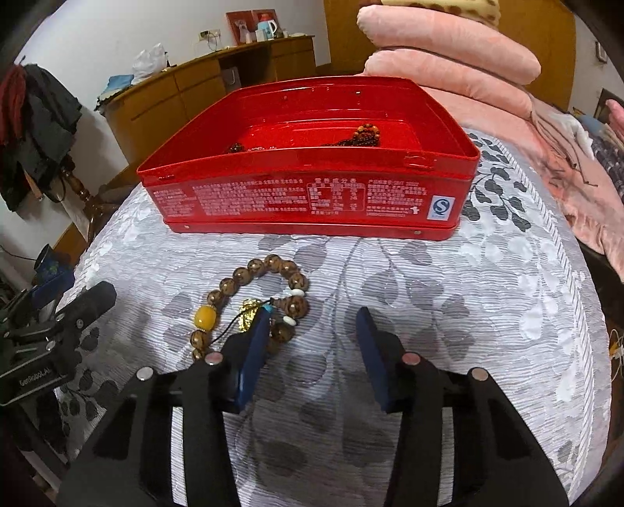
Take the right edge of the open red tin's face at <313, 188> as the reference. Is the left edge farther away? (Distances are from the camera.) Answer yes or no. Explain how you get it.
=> Normal (right, down, forward): x=-0.14, y=0.78, z=-0.60
Result: Yes
